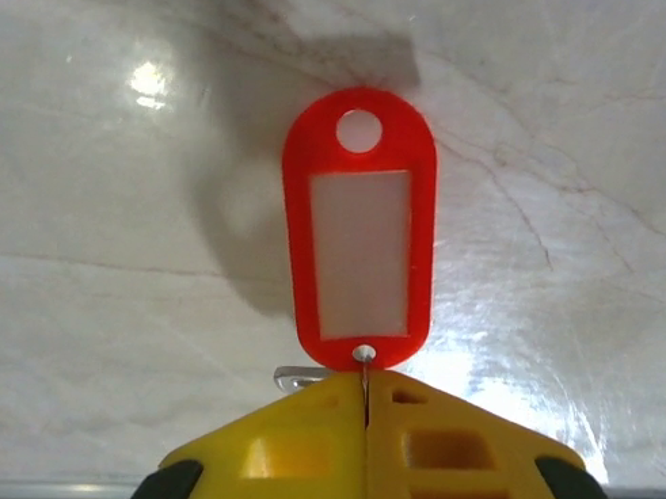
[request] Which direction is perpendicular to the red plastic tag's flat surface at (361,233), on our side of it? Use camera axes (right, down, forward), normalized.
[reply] (-0.01, 0.62, -0.78)
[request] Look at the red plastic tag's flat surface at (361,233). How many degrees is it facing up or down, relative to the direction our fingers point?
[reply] 7 degrees down.
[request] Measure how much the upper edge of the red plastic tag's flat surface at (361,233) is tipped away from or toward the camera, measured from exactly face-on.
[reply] 37 degrees toward.
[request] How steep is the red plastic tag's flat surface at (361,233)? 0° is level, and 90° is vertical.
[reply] 8 degrees.
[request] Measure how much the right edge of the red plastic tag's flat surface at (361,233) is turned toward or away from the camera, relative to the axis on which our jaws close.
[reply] 2 degrees away.
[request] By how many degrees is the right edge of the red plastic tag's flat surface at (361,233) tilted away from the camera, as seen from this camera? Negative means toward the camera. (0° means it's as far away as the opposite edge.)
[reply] 3
